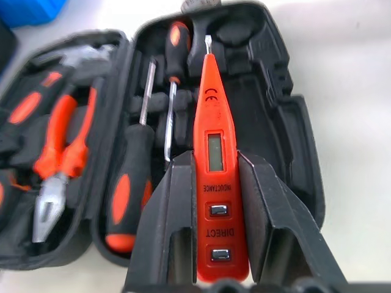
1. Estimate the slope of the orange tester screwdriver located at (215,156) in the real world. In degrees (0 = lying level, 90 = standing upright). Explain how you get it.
Ends: lower (224,281); upper (207,35)
Axis, upper to lower (right, down, forward): [0.02, 0.89, -0.46]
Up: [-0.23, -0.52, -0.82]
Result: 5°
